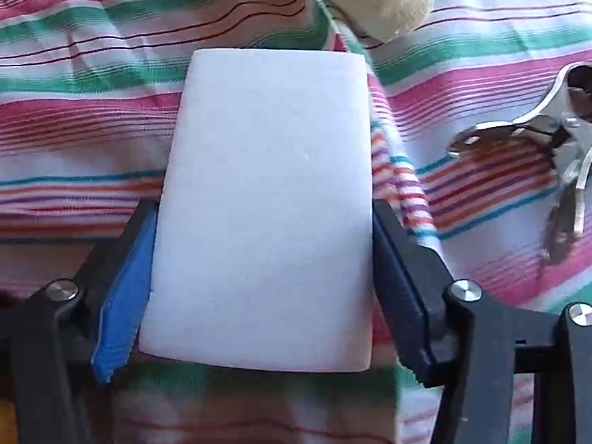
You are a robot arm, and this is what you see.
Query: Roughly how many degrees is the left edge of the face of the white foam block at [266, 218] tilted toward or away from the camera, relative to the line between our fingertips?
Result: 4° away
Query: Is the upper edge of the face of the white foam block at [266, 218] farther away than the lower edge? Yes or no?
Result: yes
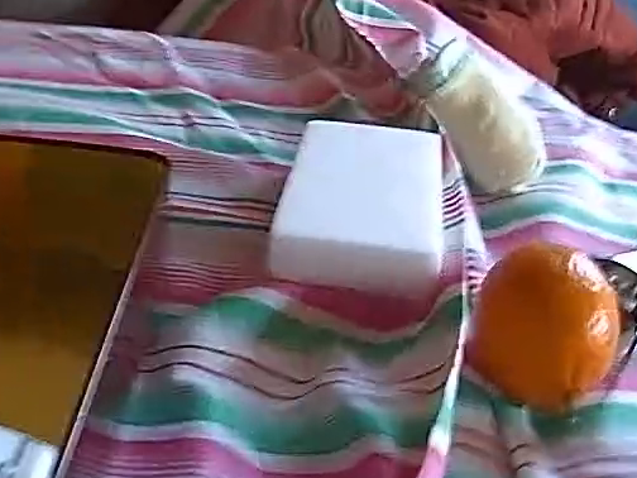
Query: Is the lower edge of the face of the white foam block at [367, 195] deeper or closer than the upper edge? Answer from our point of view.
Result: closer
